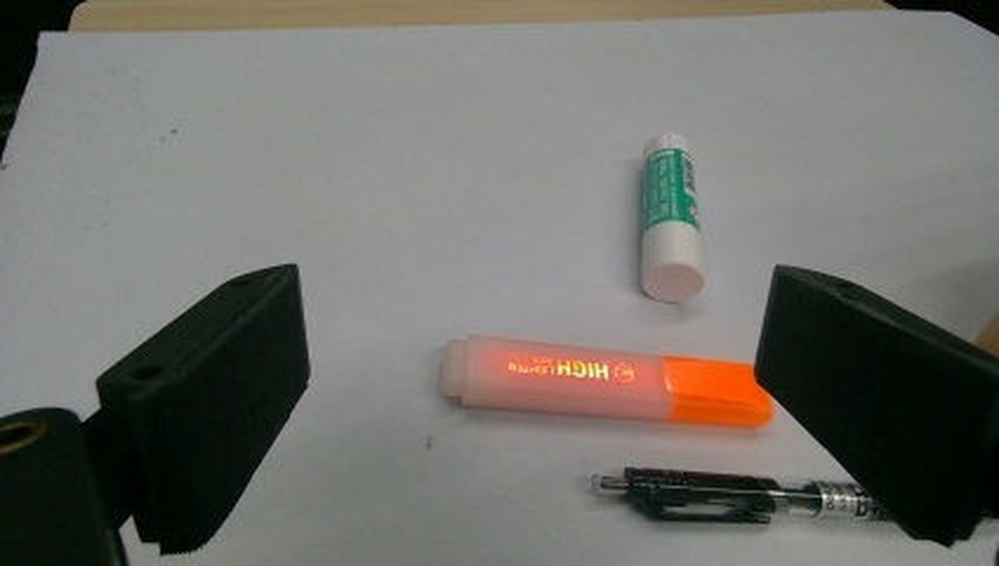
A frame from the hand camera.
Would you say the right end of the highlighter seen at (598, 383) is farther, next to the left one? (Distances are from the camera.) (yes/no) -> Yes
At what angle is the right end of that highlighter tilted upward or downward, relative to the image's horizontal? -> 6° down
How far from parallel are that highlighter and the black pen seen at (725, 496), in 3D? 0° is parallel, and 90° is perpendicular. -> 1°
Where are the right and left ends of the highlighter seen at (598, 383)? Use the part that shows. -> (771, 400) and (443, 367)
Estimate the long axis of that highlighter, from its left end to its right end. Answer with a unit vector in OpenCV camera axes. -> x=0.99, y=0.12, z=0.11
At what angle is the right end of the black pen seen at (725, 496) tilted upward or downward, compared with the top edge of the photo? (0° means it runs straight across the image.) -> 3° down
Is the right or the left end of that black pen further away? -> Right
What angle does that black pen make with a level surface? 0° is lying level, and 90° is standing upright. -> 1°
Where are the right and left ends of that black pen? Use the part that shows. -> (887, 504) and (592, 490)
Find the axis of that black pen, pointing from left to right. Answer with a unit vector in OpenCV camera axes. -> x=0.99, y=0.10, z=0.12
